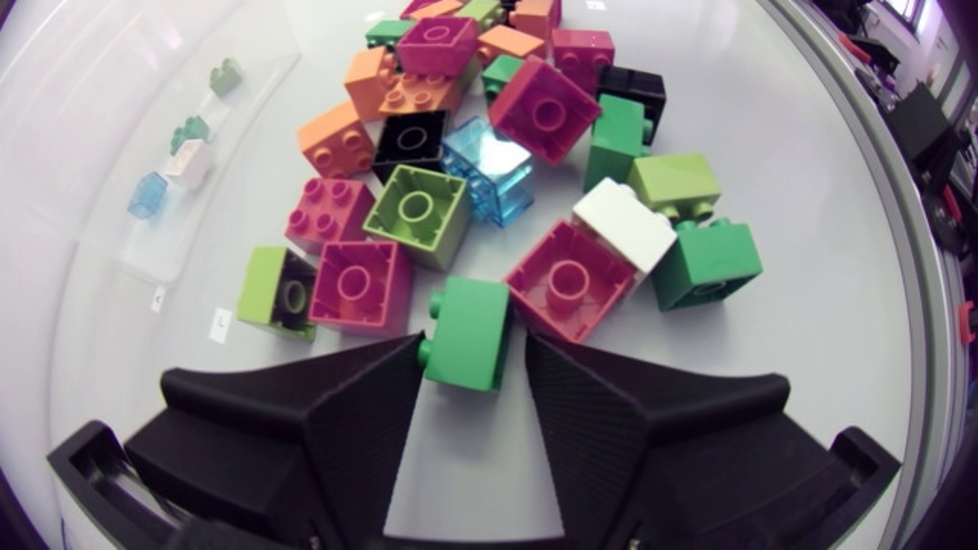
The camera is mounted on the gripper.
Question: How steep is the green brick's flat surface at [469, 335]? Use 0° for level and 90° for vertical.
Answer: 1°

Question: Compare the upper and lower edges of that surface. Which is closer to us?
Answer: Lower

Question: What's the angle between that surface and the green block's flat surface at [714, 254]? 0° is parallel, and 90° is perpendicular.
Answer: 0°

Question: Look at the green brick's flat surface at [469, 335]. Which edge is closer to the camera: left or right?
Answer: Right

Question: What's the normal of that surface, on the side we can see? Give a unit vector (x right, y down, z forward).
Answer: x=-0.11, y=-0.34, z=-0.93

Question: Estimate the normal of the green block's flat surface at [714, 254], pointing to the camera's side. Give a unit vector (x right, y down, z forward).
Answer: x=-0.11, y=-0.35, z=-0.93

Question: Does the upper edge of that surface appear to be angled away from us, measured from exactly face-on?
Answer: Yes

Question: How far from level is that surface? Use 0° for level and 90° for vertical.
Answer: 0°

